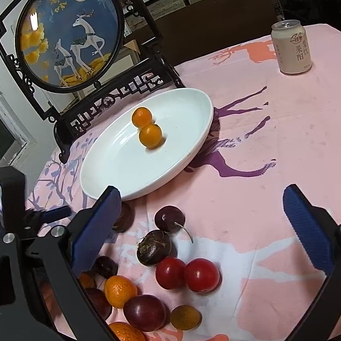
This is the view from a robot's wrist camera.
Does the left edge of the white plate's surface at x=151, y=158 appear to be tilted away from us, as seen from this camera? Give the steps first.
Normal (right, down, forward): (-0.48, -0.59, -0.65)
Result: Yep.
